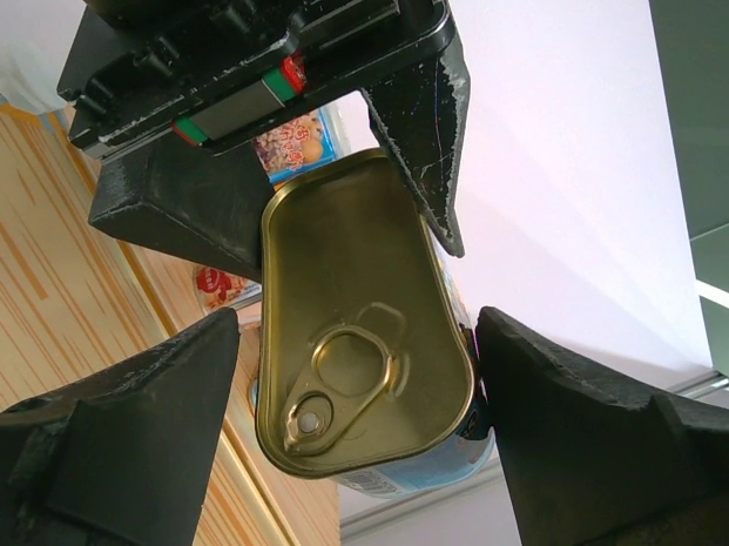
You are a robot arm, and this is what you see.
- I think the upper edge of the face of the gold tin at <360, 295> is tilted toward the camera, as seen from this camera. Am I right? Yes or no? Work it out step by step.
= Normal (right, down, forward): [-0.34, -0.51, -0.79]
Result: No
